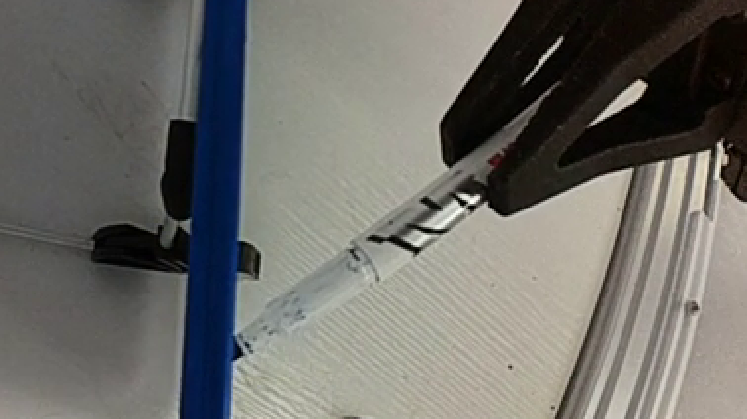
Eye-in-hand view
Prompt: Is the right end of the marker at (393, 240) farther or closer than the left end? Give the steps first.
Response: Ends: right (546, 116); left (233, 355)
Axis, left to right (right, down, forward): [0.78, -0.58, 0.21]
Result: Farther.

